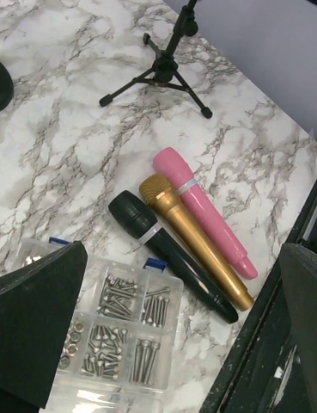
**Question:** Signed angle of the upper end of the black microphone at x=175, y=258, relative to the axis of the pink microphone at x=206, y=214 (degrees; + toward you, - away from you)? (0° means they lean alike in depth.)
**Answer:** 4

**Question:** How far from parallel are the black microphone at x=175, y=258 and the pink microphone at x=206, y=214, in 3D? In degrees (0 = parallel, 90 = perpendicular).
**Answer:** 9°

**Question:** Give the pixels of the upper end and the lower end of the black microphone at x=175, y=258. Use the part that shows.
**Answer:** x=116, y=196 and x=236, y=321

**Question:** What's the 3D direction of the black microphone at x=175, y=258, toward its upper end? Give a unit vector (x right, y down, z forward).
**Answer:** x=-0.68, y=-0.73, z=-0.03

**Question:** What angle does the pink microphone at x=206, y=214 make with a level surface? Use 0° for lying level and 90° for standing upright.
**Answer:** 5°

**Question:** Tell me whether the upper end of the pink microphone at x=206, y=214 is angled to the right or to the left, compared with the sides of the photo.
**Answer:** to the left

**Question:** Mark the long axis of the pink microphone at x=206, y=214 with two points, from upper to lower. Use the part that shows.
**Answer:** x=161, y=150 and x=252, y=279

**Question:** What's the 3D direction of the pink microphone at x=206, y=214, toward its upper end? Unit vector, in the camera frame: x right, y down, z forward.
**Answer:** x=-0.58, y=-0.81, z=0.05

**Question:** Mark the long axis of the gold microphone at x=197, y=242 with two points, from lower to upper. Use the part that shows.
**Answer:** x=250, y=306 and x=145, y=179

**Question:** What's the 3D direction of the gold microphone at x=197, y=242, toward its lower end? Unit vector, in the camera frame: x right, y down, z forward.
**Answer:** x=0.64, y=0.77, z=-0.03

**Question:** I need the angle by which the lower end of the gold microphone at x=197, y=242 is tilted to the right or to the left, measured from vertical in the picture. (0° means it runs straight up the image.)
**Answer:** 40° to the right

